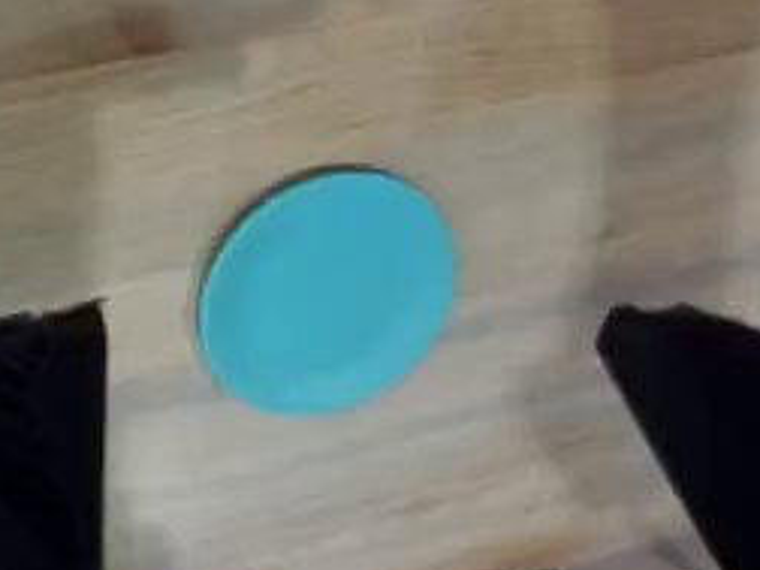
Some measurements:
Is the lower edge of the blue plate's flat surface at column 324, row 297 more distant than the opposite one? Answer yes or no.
yes
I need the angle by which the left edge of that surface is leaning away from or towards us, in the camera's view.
26 degrees towards us
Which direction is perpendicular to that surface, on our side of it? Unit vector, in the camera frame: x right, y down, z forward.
[0.43, 0.45, -0.79]
